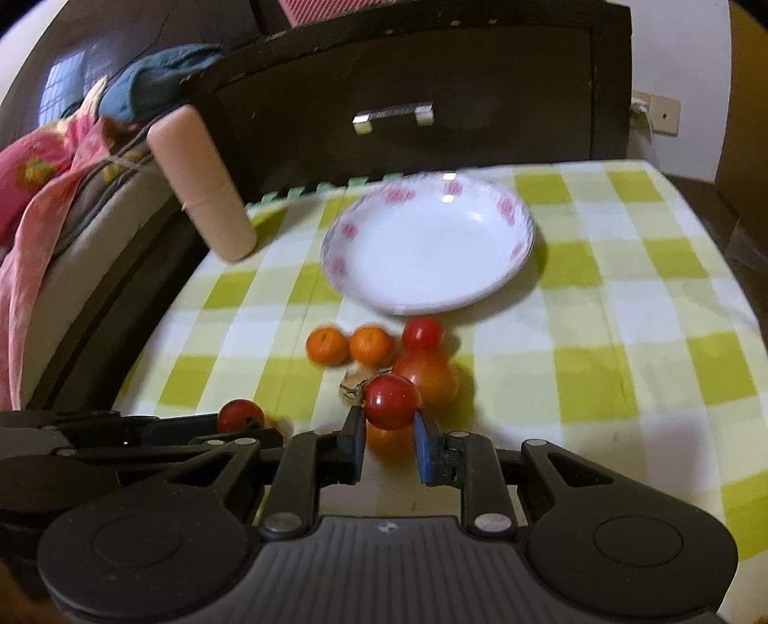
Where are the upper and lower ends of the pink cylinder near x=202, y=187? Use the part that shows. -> x=166, y=115 and x=242, y=258
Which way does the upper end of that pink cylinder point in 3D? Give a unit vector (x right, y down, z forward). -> [-0.20, -0.65, -0.73]
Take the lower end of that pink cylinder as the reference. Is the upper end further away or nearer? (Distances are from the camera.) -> Nearer
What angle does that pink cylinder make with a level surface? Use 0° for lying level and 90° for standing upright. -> 86°
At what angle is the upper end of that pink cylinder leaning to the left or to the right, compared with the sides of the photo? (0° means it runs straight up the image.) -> To the left by 28°
